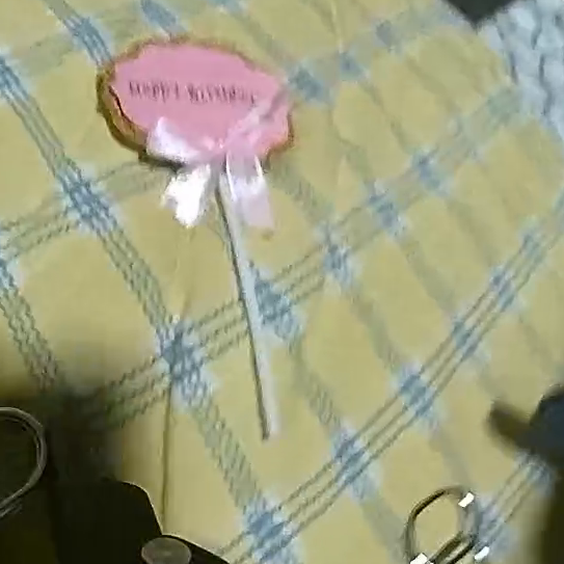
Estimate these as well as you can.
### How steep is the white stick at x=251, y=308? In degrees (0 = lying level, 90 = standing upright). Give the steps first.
Ends: upper x=222, y=181; lower x=273, y=437
Axis, lower to upper (right, down, forward): (-0.22, -0.94, 0.27)
Up: (0.46, -0.37, -0.81)
Result: 1°

